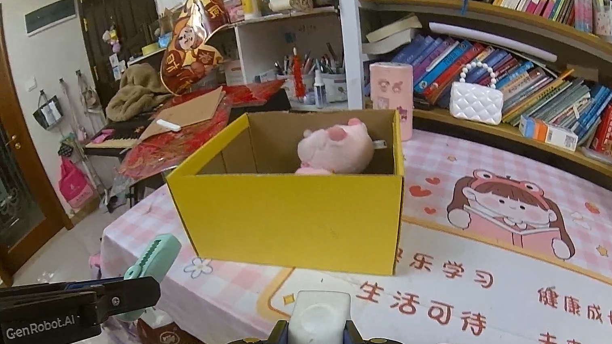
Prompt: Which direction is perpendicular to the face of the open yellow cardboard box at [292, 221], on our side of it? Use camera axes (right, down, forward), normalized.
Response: (-0.24, 0.47, -0.85)

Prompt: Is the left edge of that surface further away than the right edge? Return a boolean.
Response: true

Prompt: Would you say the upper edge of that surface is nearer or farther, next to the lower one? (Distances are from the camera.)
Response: nearer

